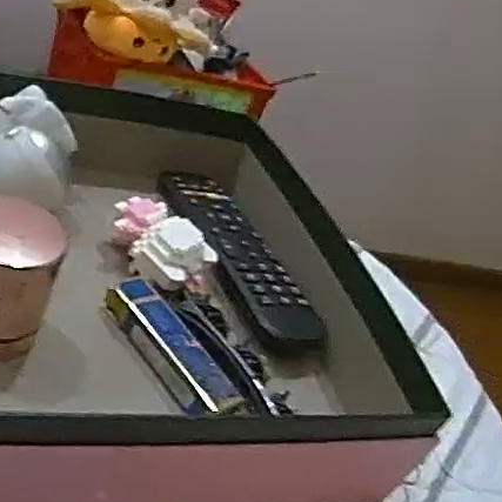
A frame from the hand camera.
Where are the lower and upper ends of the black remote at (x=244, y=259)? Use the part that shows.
(x=307, y=359) and (x=176, y=162)
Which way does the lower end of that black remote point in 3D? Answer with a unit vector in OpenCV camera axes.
x=0.44, y=0.61, z=-0.66
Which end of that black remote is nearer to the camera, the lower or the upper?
lower
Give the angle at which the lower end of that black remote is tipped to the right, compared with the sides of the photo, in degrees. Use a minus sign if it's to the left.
34
